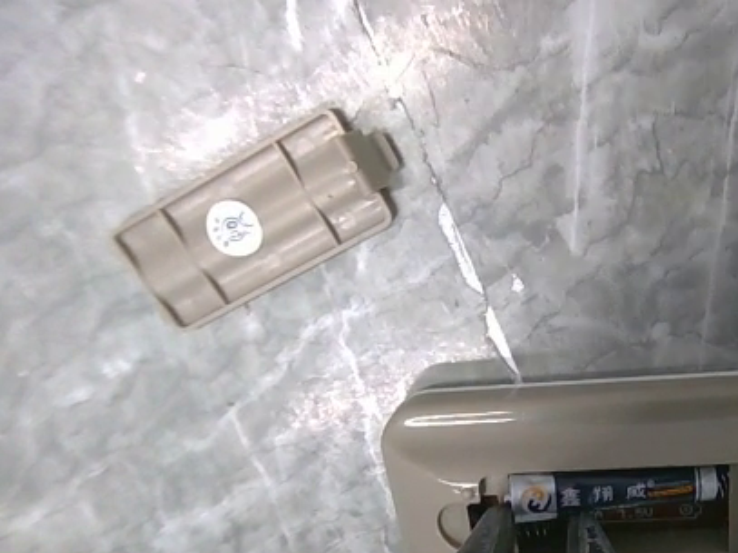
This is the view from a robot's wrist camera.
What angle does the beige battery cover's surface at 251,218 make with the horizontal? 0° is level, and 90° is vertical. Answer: 1 degree
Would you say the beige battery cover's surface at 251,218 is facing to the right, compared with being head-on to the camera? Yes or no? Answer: No
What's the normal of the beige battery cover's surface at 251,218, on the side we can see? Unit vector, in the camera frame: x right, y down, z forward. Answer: [-0.31, 0.24, -0.92]
